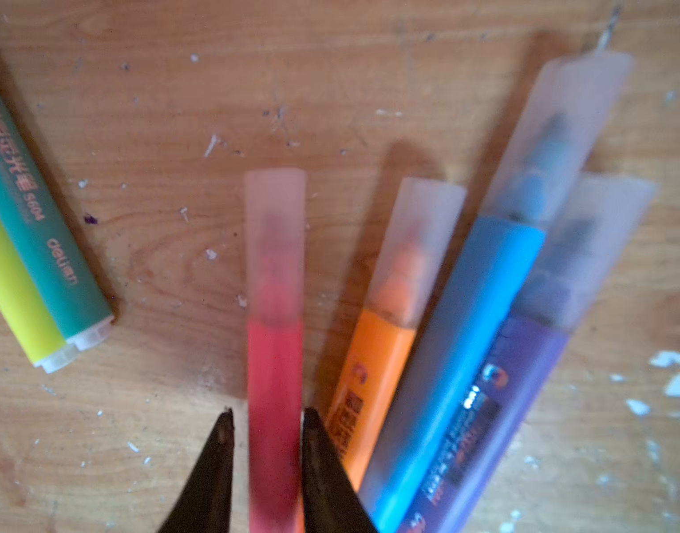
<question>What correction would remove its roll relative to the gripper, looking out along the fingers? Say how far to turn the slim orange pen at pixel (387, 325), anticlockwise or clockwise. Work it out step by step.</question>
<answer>Ends: upper (434, 180); lower (339, 479)
Axis, lower to upper (right, down, forward): (0.28, -0.95, -0.13)
Fingers: (-0.24, -0.47, 0.85)
Result: turn it anticlockwise by 15°</answer>
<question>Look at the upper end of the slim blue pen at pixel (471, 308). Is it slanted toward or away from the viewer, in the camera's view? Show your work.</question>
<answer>Ends: upper (593, 52); lower (368, 521)
Axis, lower to upper (right, down, forward): (0.36, -0.92, -0.15)
Result: toward</answer>
